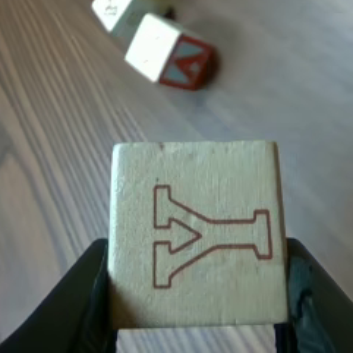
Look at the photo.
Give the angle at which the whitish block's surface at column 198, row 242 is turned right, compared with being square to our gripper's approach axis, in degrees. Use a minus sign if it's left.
3
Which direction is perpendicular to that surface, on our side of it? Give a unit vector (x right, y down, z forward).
[-0.01, -0.17, -0.99]
